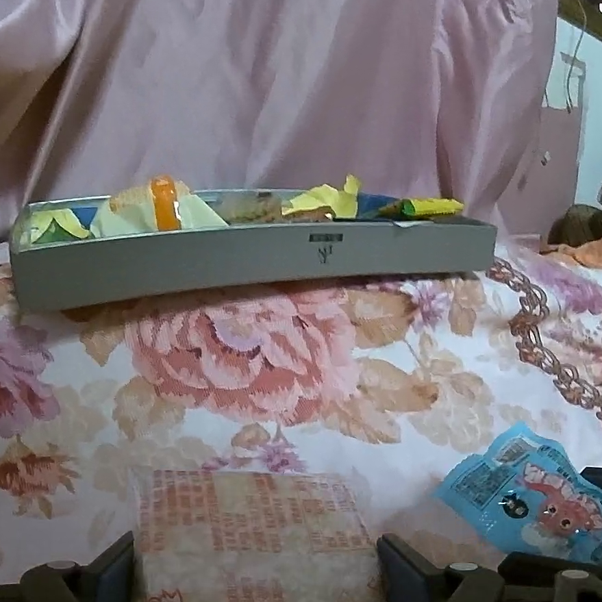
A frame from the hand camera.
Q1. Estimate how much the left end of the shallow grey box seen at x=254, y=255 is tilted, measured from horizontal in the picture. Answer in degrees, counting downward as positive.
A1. 4

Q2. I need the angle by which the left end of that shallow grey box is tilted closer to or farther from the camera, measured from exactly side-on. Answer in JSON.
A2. {"direction": "closer", "degrees": 28}

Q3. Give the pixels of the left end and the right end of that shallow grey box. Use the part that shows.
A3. x=13, y=284 and x=496, y=252

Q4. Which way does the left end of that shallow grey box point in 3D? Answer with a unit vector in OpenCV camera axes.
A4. [-0.89, 0.09, -0.45]

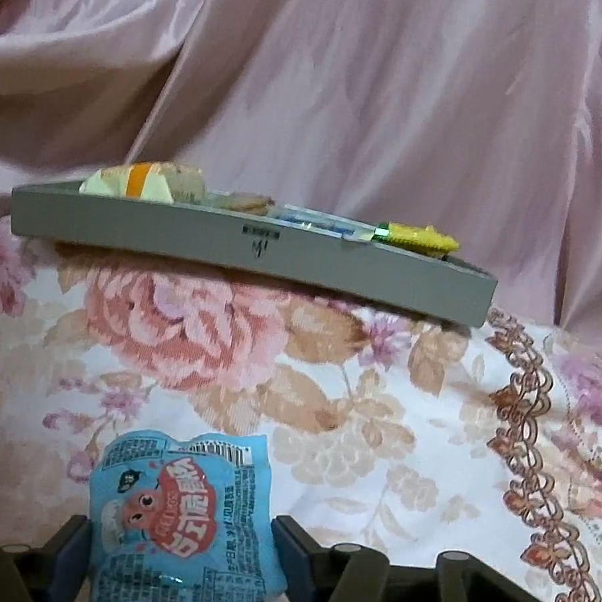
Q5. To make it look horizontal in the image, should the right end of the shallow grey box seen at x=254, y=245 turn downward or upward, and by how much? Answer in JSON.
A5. {"turn": "up", "degrees": 12}

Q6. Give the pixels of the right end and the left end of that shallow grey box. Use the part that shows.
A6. x=490, y=309 and x=10, y=210

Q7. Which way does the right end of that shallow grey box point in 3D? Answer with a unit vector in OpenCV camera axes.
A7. [0.97, 0.22, 0.07]

